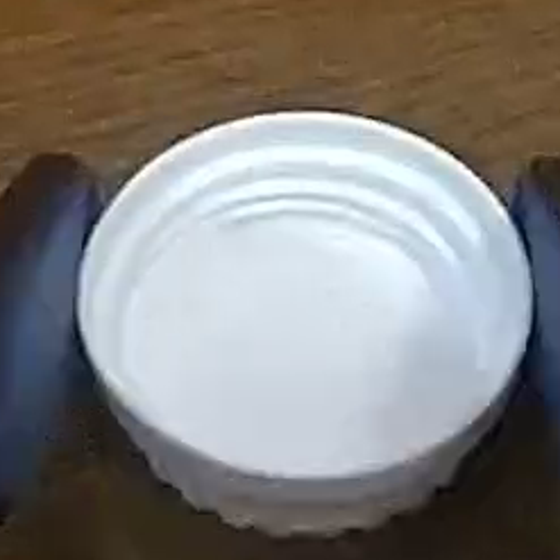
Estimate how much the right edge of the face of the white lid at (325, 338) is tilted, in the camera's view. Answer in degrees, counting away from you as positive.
2
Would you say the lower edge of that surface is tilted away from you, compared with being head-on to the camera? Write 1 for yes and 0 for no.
0
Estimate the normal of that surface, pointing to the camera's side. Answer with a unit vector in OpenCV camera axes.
x=0.01, y=-0.51, z=-0.86
